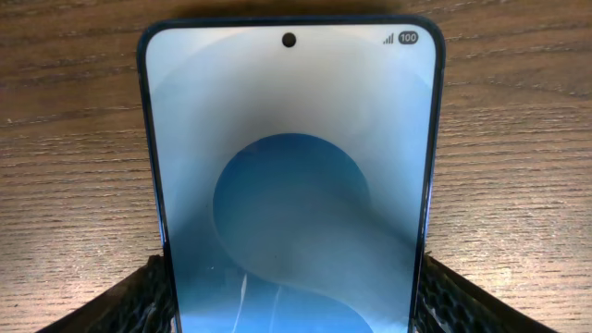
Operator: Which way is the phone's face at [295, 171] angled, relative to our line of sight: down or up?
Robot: down
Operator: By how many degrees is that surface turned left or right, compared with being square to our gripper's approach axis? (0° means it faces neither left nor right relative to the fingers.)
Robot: 1 degree right
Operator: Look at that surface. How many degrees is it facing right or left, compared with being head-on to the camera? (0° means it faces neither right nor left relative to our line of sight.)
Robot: 1 degree right
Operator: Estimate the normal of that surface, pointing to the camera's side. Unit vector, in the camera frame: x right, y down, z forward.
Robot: x=0.01, y=0.25, z=-0.97
